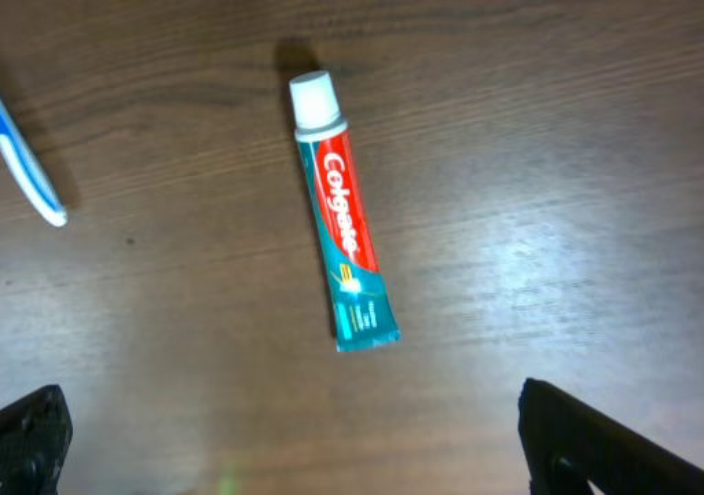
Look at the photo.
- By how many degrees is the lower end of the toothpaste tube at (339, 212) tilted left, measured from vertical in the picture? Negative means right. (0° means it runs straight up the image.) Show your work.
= Ends: lower (368, 348); upper (309, 73)
Result: -12
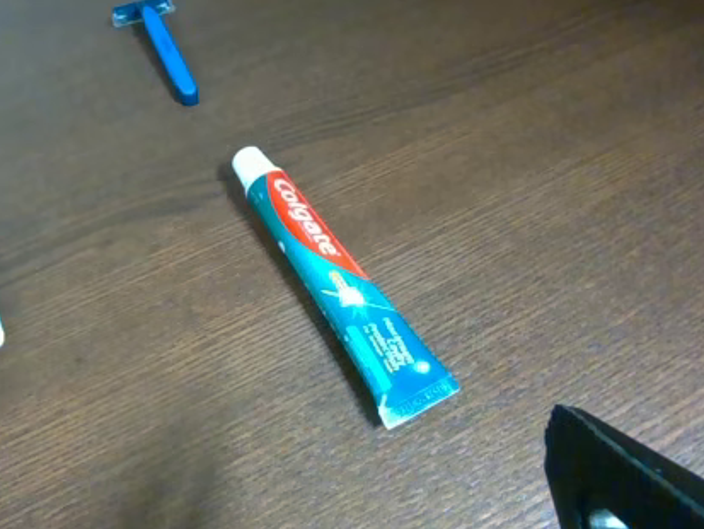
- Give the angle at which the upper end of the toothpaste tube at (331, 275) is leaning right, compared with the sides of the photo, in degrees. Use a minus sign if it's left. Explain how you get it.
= Ends: upper (238, 152); lower (432, 408)
Result: -37
